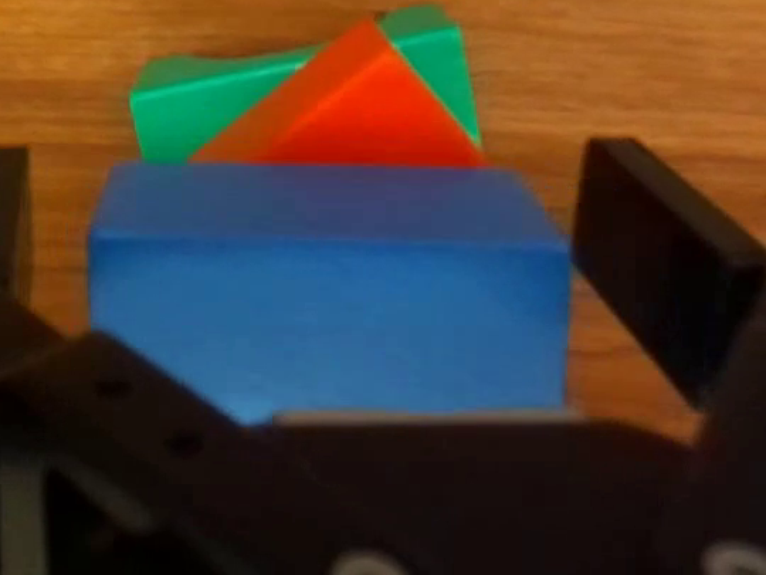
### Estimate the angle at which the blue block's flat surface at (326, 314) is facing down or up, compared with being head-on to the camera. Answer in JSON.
{"direction": "down", "degrees": 25}

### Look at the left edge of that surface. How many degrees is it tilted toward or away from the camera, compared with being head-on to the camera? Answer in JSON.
{"direction": "toward", "degrees": 4}

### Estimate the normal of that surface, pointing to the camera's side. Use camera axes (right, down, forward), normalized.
[0.11, 0.39, -0.91]

